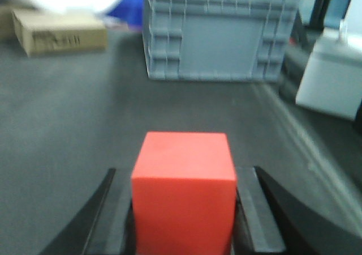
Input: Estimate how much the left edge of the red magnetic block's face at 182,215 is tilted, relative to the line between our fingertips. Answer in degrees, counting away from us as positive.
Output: -1
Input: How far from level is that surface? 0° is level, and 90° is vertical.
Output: 81 deg
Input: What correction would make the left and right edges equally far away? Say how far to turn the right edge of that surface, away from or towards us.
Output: turn it 2 deg towards us
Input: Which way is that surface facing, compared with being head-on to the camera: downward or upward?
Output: down
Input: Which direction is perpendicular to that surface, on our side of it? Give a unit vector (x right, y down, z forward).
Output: x=0.02, y=0.41, z=-0.91
